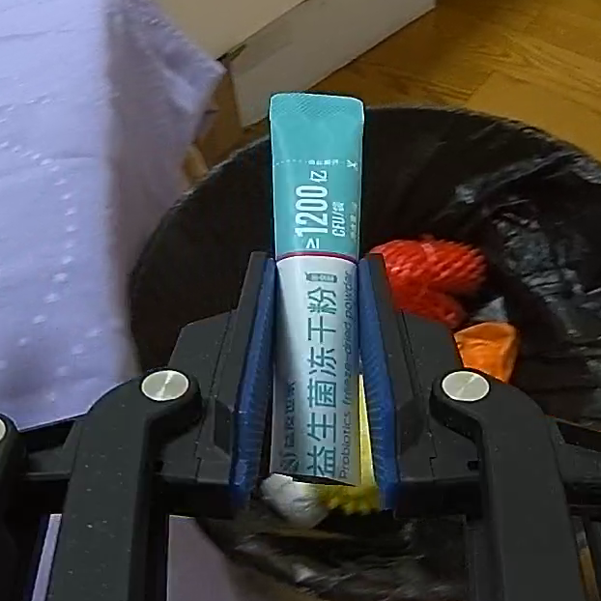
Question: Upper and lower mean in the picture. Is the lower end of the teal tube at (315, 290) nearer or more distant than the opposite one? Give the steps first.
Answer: Ends: lower (315, 485); upper (315, 93)
Axis, upper to lower (right, down, forward): x=-0.01, y=0.93, z=-0.38
Result: nearer

